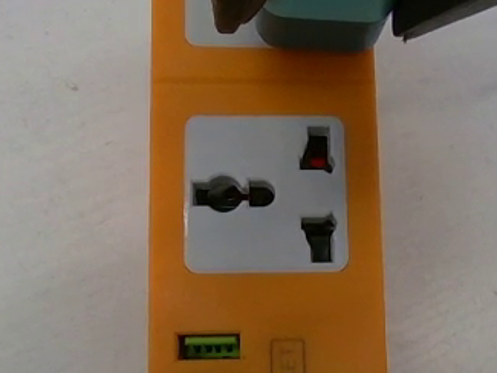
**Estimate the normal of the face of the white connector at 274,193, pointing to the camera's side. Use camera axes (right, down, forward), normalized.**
(-0.03, -0.28, -0.96)

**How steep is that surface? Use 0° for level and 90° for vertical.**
14°

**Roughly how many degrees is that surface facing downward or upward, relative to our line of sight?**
Up by 16°

